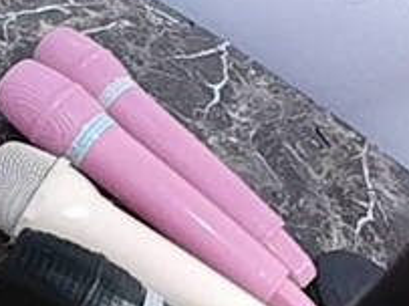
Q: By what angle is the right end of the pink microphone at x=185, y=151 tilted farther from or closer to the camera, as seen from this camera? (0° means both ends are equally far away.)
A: Closer by 14°.
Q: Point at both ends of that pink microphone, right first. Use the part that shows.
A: x=315, y=276 and x=48, y=33
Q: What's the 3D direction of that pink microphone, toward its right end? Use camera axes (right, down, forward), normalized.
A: [0.72, 0.66, -0.21]
